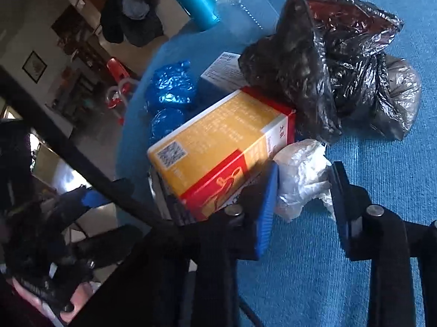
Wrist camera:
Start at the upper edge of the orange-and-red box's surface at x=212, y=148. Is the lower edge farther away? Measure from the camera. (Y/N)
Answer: N
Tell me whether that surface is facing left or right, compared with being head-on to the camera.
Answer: Left
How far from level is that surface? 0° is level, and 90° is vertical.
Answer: 24 degrees
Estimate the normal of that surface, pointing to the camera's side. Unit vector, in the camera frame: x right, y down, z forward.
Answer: x=-0.28, y=-0.56, z=-0.78
